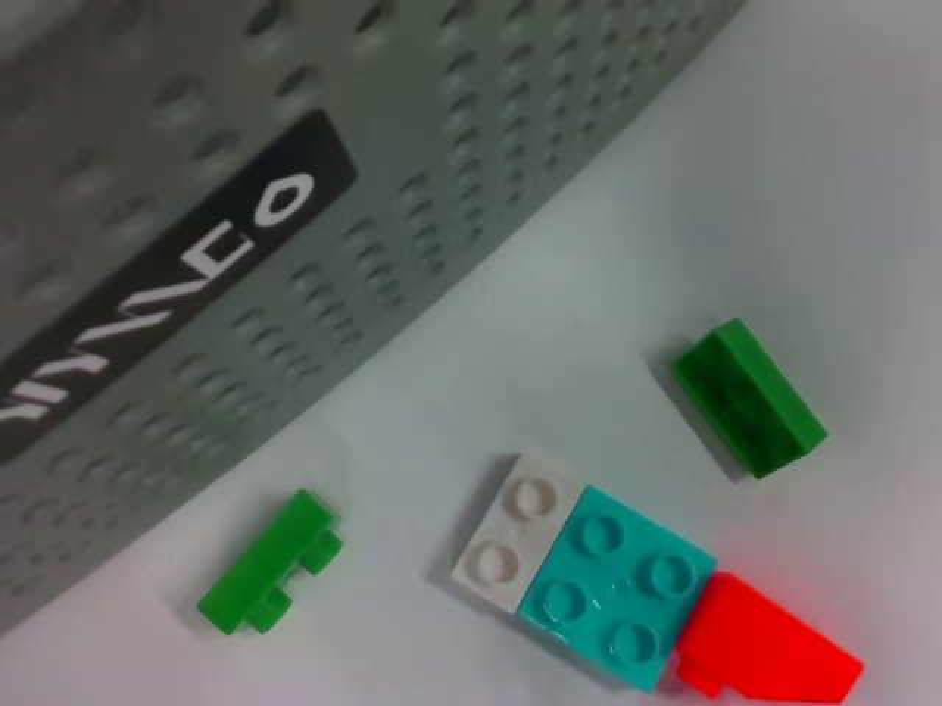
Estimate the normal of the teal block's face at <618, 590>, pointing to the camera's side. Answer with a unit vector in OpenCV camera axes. x=-0.02, y=-0.25, z=-0.97
